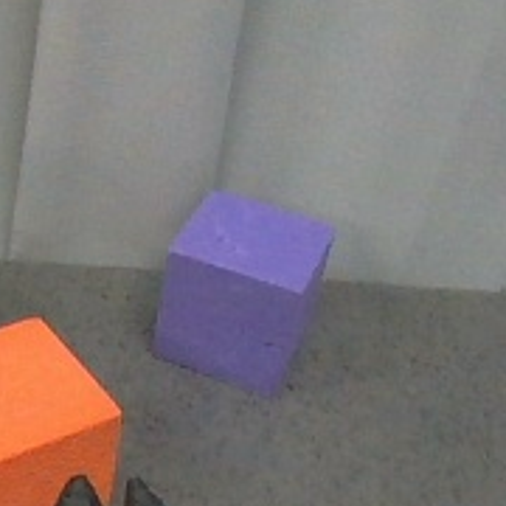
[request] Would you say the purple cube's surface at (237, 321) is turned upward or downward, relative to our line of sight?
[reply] downward
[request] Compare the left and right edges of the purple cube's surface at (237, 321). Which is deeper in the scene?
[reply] the left edge
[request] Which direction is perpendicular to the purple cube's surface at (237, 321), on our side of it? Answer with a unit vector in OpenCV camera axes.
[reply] [-0.31, 0.48, -0.82]
